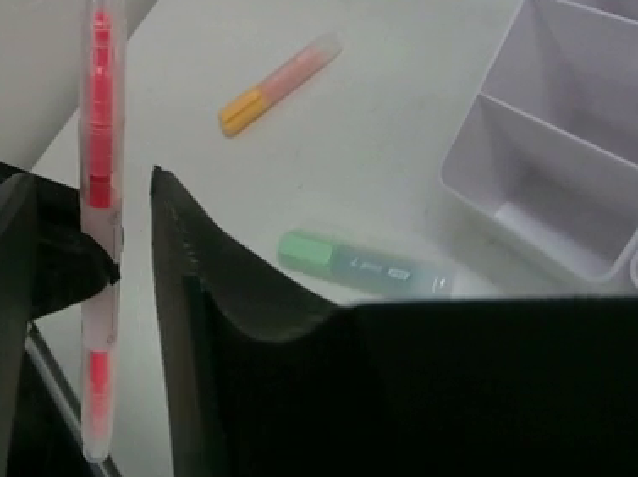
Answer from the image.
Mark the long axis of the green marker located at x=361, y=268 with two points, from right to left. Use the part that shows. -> x=451, y=291 and x=279, y=247
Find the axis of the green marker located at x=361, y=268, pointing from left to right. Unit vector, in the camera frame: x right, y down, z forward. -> [0.85, 0.18, -0.50]
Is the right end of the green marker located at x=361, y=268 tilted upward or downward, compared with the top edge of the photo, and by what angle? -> Downward by 14 degrees.
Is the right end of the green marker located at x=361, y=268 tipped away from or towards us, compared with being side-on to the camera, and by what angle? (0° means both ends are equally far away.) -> Towards us by 27 degrees.
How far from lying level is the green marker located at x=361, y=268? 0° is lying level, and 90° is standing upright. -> 3 degrees.
